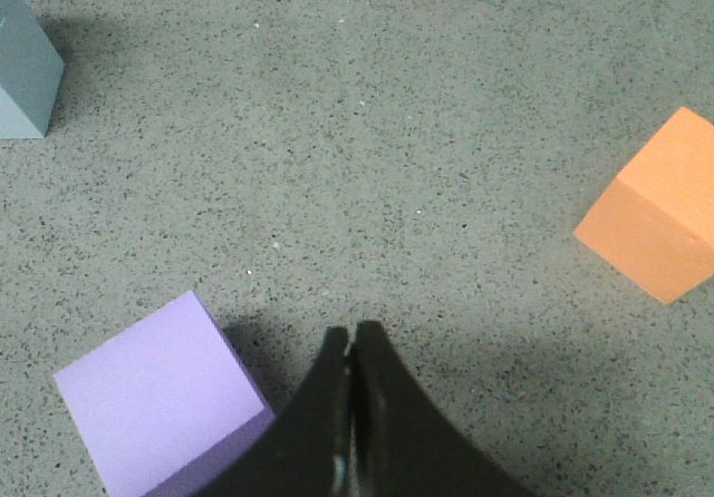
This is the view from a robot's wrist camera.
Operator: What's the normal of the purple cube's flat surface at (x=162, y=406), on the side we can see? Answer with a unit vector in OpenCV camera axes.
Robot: x=0.01, y=-0.39, z=-0.92
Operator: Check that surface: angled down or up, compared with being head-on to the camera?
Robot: up
